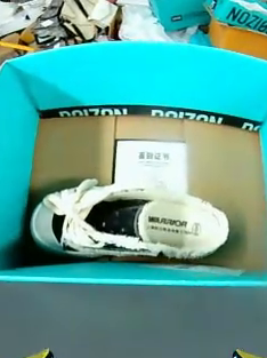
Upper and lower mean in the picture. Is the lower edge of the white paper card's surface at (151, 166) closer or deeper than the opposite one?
closer
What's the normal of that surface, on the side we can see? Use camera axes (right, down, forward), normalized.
x=-0.06, y=-0.34, z=-0.94
